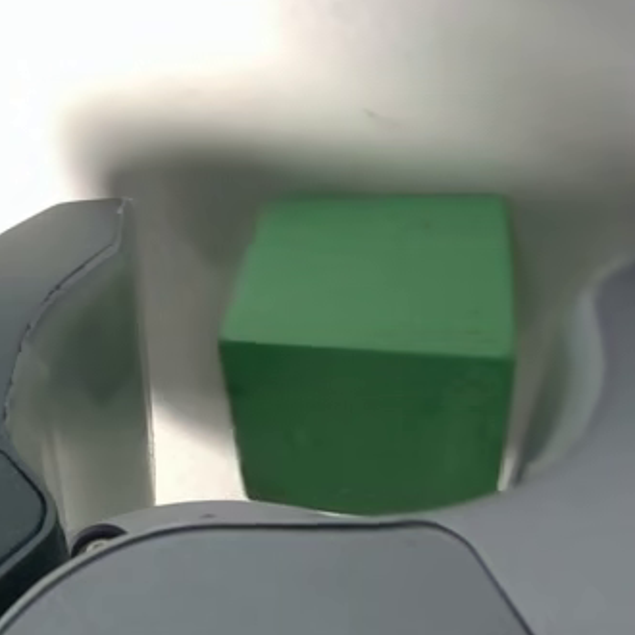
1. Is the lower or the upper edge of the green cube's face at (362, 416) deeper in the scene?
the lower edge
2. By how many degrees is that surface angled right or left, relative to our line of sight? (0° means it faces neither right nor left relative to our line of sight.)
left by 6°
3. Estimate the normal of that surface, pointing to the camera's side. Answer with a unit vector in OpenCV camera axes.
(-0.11, 0.59, -0.80)
